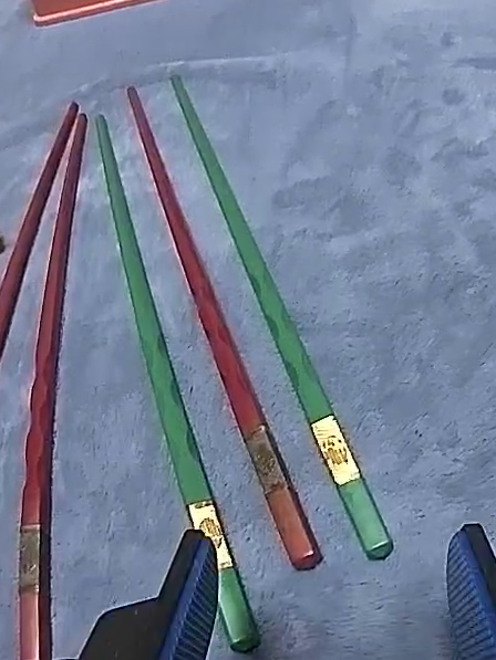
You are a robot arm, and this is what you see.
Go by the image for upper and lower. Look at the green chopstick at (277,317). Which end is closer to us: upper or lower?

The lower end

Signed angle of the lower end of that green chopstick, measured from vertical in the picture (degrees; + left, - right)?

-23

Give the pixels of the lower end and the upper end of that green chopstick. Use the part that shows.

(382,558) and (174,76)

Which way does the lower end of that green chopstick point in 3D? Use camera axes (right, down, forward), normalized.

x=0.28, y=0.71, z=-0.65

